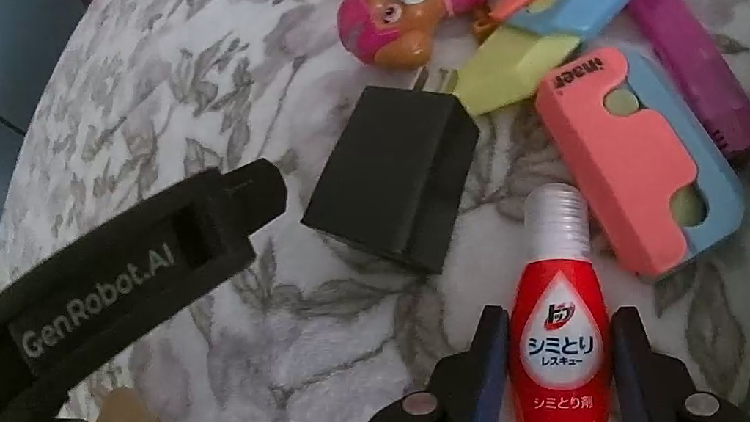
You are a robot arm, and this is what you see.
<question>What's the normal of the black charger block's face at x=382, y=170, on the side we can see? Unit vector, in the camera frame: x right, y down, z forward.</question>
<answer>[-0.48, -0.32, -0.82]</answer>
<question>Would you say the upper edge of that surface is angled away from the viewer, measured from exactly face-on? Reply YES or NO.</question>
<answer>YES</answer>
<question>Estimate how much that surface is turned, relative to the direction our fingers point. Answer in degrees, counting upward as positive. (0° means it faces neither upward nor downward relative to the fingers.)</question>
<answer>35</answer>
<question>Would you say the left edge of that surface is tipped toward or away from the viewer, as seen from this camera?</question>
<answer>Away</answer>
